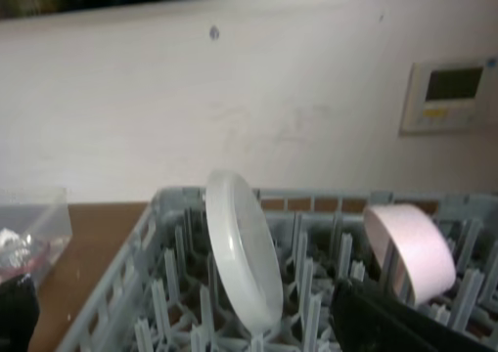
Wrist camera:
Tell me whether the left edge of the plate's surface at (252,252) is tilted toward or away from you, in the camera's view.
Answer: toward me
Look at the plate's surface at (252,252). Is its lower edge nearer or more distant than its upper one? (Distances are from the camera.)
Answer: nearer
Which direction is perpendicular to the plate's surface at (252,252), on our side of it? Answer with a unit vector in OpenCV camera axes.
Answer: (0.92, -0.34, -0.17)
